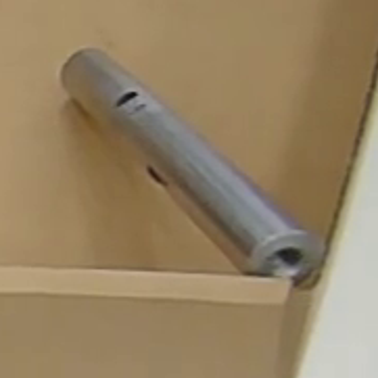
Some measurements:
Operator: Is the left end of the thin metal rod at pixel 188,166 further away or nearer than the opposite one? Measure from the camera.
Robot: Further away.
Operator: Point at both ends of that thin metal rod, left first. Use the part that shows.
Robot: 72,57 and 304,283
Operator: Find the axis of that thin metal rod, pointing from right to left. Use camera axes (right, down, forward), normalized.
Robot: (-0.36, -0.41, 0.84)
